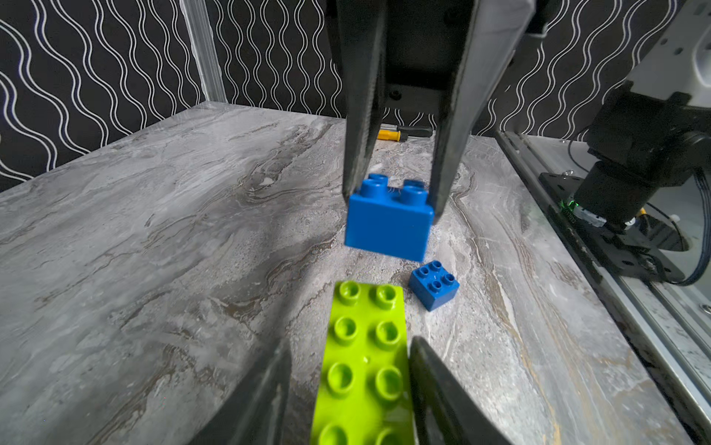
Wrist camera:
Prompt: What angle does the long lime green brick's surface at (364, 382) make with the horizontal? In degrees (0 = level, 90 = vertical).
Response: 8°

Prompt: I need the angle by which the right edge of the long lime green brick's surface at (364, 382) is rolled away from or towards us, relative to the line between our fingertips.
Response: 0°

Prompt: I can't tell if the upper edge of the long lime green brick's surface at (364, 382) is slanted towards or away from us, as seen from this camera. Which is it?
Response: away from us

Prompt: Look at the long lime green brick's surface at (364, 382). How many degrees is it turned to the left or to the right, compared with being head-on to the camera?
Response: 3° to the right

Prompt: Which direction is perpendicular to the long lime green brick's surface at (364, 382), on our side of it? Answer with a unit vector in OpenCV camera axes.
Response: [0.02, -0.69, -0.73]

